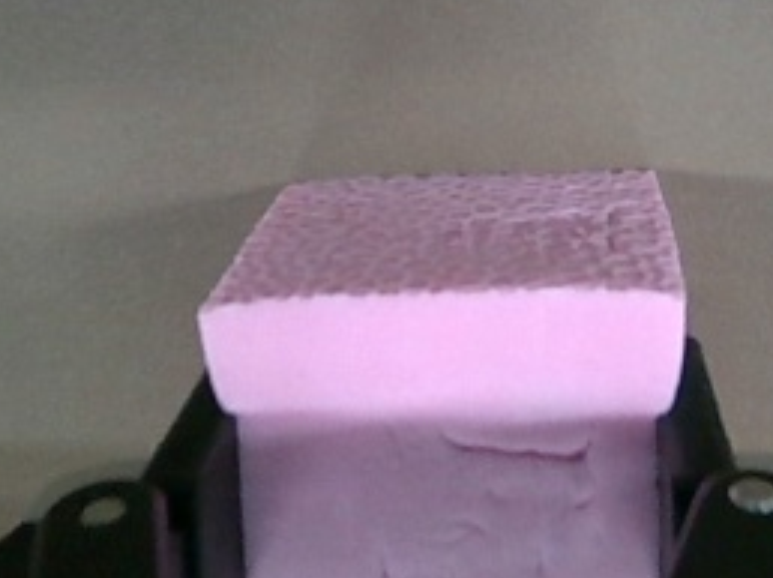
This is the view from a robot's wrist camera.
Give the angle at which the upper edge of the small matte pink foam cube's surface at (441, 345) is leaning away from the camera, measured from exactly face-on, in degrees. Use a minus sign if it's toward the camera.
-17
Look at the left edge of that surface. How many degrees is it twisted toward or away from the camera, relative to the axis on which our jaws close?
1 degree away
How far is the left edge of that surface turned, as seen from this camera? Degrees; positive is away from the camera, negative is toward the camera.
5
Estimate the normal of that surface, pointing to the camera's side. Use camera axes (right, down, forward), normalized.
x=-0.14, y=0.25, z=-0.96
